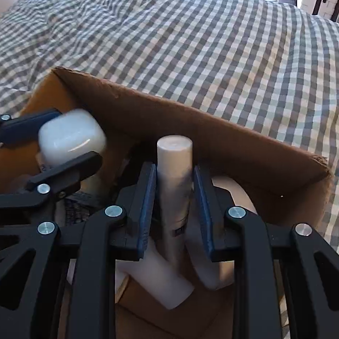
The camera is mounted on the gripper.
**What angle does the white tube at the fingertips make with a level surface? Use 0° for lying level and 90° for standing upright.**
58 degrees.

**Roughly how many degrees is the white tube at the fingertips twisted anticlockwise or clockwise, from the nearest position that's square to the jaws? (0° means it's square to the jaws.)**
1 degree clockwise.

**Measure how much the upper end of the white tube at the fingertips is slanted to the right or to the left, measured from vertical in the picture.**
2 degrees right.

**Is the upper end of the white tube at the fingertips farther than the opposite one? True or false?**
False.

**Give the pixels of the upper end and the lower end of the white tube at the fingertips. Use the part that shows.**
<177, 135> and <172, 269>

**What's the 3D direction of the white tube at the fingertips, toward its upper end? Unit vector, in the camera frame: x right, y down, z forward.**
(0.01, -0.76, -0.65)

